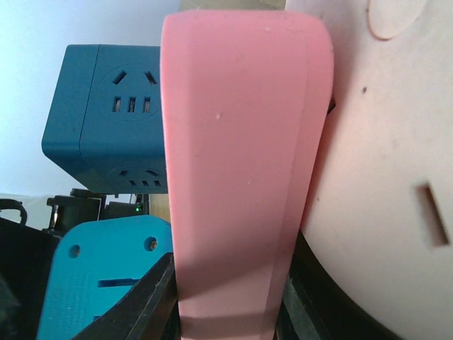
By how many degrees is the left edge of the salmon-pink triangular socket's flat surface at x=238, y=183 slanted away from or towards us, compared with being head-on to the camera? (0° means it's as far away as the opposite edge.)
2 degrees towards
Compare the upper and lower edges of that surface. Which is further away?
Lower
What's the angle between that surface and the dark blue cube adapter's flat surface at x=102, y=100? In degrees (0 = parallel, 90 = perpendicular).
48 degrees
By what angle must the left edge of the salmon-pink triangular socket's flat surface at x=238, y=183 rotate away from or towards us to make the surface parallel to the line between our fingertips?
0 degrees
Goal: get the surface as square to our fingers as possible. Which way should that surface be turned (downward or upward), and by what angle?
Turn it 3 degrees up
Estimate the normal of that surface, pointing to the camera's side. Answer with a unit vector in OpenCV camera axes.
x=-0.01, y=0.48, z=-0.88
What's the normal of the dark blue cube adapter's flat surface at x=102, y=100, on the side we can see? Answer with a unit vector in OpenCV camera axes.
x=0.04, y=-0.33, z=-0.94
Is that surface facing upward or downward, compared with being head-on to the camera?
Up
